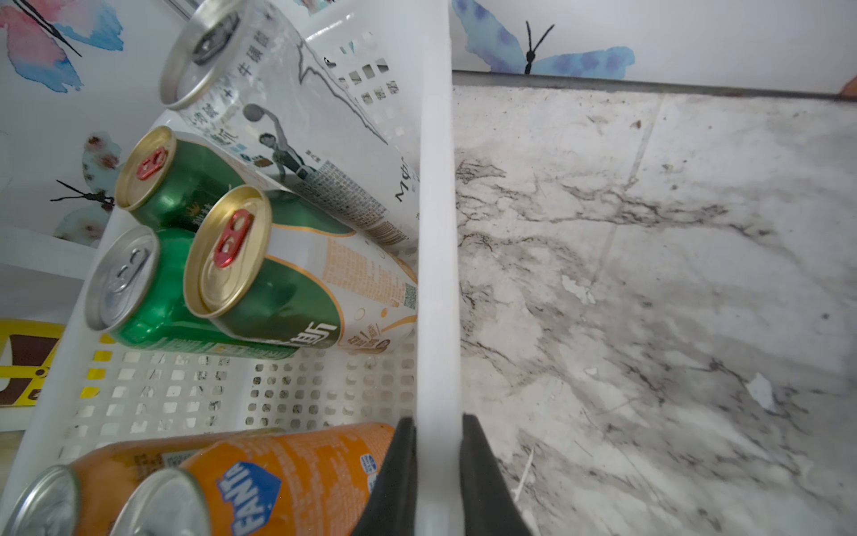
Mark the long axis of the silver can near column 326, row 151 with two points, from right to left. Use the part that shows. column 424, row 232 and column 182, row 31
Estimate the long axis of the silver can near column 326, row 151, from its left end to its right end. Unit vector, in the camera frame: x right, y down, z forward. (0.53, 0.34, 0.78)
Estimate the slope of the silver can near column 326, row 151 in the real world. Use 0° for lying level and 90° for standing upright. 81 degrees
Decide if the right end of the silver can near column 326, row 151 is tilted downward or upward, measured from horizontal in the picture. downward
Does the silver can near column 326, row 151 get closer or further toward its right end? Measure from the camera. further
